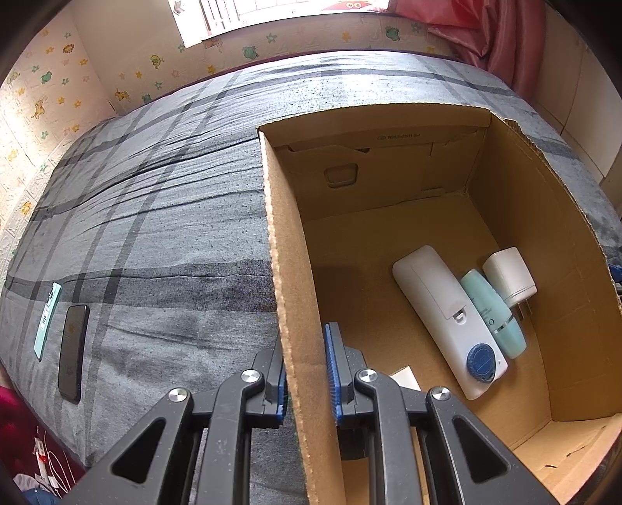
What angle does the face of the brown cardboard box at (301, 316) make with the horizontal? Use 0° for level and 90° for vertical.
77°
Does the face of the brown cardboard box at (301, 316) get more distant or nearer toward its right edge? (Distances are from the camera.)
More distant
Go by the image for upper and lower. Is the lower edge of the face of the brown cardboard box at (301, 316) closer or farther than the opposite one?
Closer
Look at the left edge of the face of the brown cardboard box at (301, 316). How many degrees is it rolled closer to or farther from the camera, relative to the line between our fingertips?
Closer to the camera by 66°
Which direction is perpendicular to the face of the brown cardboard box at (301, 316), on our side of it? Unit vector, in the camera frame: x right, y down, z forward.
(0.92, -0.32, -0.20)
